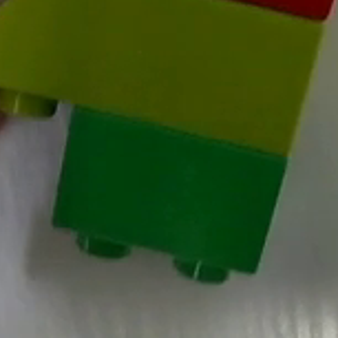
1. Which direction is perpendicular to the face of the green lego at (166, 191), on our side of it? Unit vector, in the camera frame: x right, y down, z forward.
[-0.08, 0.31, -0.95]
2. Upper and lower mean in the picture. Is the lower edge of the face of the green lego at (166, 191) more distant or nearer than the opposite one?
More distant
